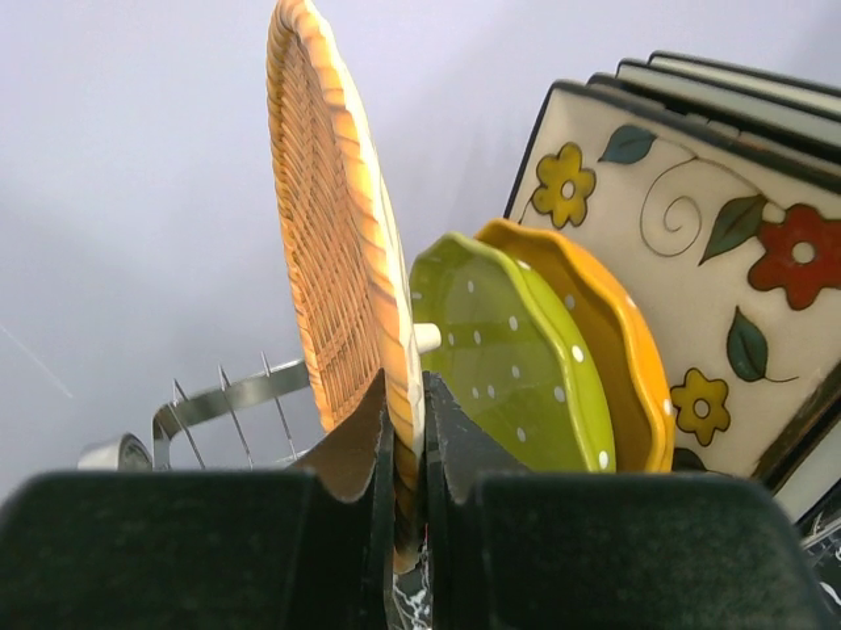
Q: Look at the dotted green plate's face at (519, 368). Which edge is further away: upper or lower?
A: Lower
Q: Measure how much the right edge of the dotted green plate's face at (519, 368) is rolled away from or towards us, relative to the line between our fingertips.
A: 70° towards
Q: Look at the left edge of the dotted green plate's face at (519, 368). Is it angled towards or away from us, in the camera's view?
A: Away
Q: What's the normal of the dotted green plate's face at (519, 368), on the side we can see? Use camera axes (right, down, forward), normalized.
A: (-0.94, 0.21, -0.25)
